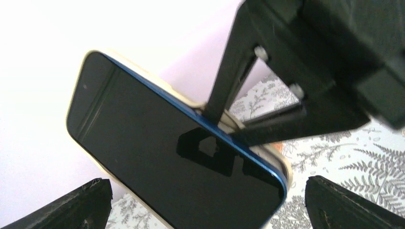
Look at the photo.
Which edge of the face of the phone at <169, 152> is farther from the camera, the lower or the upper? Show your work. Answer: Normal (right, down, forward): x=-0.38, y=0.18, z=-0.91
Result: the lower edge
